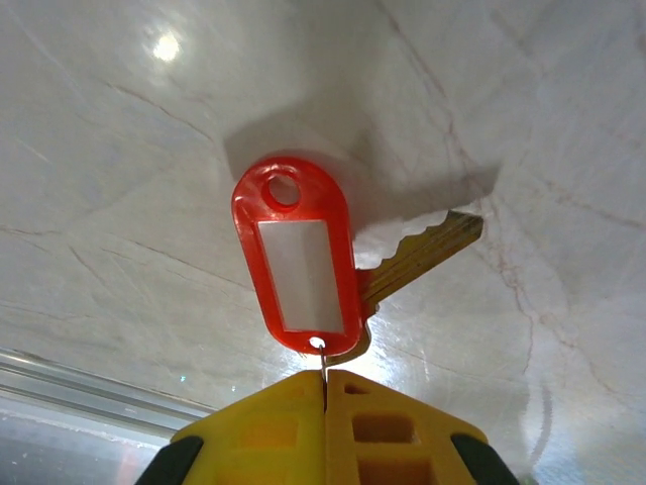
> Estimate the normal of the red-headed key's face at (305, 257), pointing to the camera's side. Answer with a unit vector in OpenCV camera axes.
x=-0.11, y=0.63, z=-0.77
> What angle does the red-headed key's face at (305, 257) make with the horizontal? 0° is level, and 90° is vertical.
8°
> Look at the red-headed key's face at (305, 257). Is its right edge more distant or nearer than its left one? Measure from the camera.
nearer
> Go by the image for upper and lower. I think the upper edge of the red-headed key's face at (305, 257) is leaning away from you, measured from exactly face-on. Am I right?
nope
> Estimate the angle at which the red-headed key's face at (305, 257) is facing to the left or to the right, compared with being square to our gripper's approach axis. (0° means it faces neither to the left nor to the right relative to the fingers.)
7° to the left
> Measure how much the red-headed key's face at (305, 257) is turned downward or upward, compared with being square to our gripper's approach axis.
13° downward
